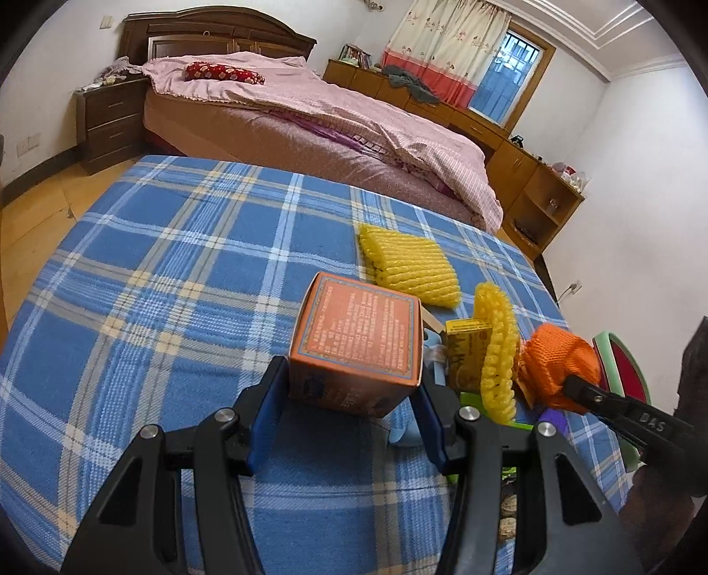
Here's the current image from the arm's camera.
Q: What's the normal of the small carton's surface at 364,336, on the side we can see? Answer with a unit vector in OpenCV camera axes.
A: [0.17, -0.60, -0.78]
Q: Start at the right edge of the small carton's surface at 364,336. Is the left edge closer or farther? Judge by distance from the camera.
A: closer
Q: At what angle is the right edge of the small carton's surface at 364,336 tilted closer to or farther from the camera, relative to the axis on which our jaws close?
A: farther by 8°
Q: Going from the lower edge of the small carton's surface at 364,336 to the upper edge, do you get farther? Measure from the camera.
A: yes
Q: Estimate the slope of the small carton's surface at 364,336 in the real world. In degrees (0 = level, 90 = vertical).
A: 13°
